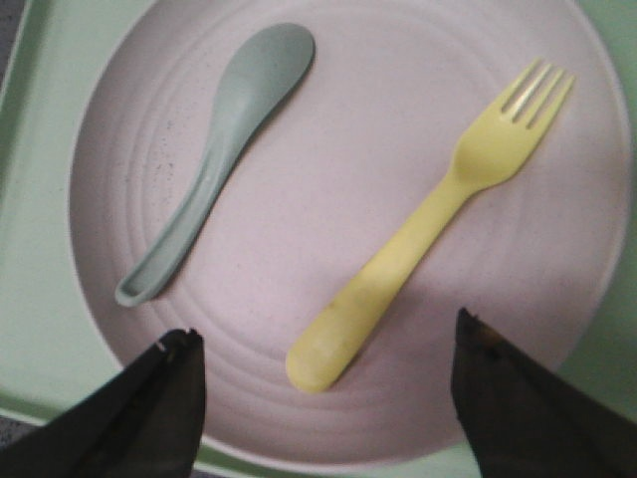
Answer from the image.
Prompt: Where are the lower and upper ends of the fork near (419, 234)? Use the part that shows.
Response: (292, 383) and (563, 69)

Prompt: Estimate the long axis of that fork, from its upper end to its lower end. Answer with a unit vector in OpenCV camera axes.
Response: x=-0.65, y=0.76, z=0.02

